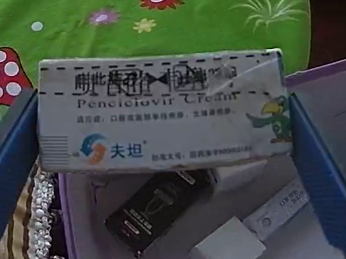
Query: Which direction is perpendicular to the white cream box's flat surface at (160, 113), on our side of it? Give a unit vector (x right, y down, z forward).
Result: [0.09, -0.08, -0.99]
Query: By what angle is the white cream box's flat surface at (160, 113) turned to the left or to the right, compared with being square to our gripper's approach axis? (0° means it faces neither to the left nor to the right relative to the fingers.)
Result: right by 6°
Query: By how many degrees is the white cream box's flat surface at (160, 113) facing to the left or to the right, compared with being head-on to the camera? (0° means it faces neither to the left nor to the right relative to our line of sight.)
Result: right by 4°
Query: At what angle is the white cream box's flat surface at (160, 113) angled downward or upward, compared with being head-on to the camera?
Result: up by 7°
